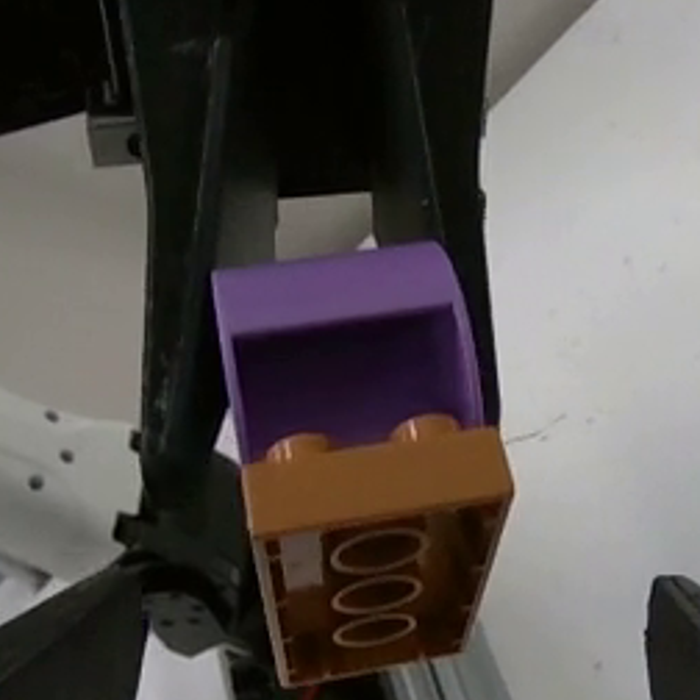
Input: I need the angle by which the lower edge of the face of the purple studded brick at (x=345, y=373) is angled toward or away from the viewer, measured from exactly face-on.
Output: 0°
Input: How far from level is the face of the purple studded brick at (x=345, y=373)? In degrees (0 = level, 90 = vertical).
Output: 62°
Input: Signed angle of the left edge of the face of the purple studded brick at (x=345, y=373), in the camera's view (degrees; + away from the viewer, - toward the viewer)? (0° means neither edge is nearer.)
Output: -4
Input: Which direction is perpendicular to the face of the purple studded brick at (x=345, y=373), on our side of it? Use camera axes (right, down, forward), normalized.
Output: (0.08, -0.02, -1.00)
